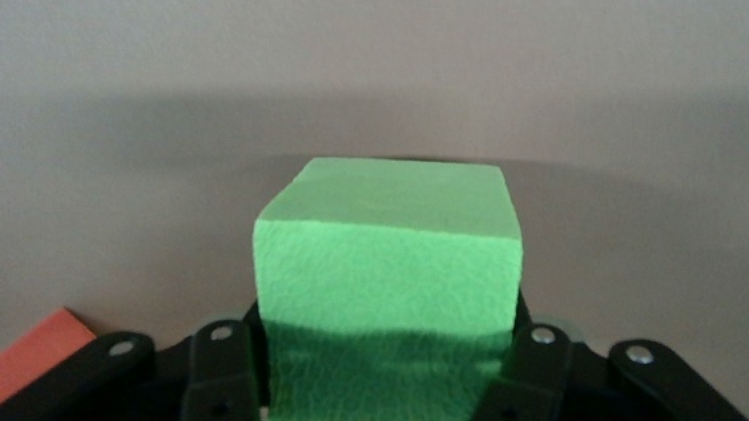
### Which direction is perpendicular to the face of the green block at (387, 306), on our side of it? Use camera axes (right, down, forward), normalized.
[-0.14, 0.37, -0.92]

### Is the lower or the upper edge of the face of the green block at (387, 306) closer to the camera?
upper

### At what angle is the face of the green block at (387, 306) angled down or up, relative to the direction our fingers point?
6 deg down

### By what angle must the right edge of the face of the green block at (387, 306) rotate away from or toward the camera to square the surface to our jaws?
turn it 2 deg away from the camera

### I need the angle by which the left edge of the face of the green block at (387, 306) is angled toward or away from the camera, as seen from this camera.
7 deg away

